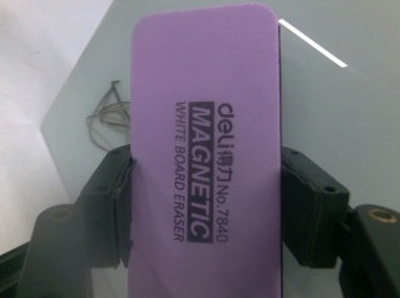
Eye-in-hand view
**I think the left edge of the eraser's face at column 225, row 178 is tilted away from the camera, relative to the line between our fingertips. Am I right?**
yes

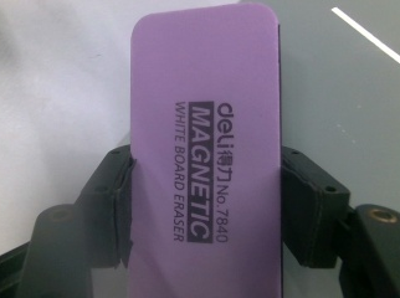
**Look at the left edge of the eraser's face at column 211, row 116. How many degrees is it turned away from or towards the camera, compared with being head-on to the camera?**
3° away from the camera

